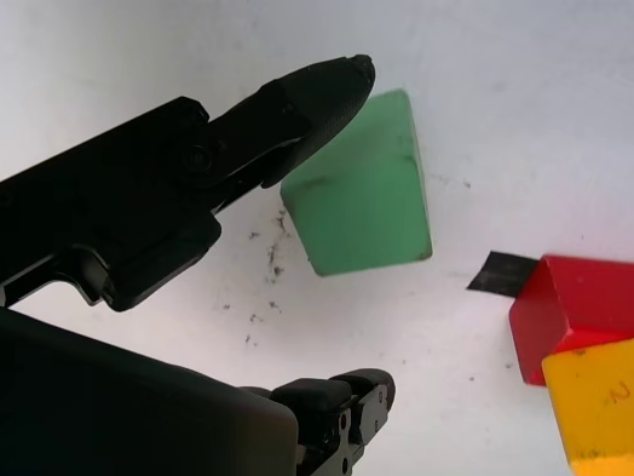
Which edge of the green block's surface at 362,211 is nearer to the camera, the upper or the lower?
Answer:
upper
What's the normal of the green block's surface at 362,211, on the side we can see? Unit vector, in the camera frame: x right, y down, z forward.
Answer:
[-0.07, 0.62, -0.78]
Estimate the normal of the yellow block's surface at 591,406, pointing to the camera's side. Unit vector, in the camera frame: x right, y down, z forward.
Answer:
[-0.55, -0.64, -0.54]
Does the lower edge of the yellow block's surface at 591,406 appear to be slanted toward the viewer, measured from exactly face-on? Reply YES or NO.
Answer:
YES
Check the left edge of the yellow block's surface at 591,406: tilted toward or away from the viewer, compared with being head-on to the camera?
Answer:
away
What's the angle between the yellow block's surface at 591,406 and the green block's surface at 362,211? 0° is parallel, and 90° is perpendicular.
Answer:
86 degrees
